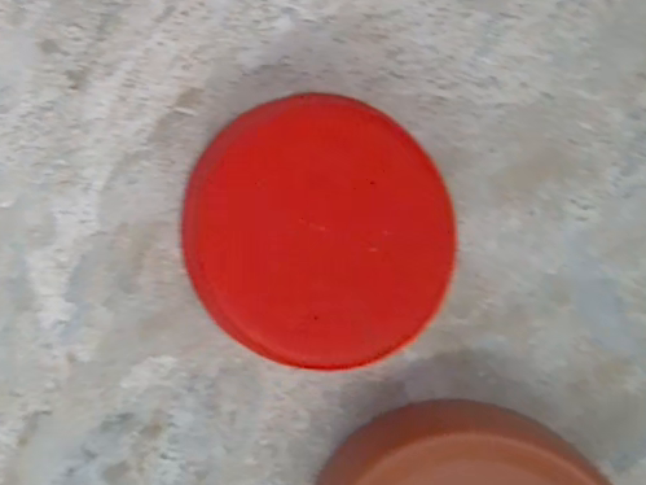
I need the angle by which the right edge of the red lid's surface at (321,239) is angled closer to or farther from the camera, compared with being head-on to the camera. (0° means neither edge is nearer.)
6° farther
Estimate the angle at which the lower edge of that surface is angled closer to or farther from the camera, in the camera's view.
4° farther
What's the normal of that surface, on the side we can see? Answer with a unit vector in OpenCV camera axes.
(0.10, 0.07, -0.99)
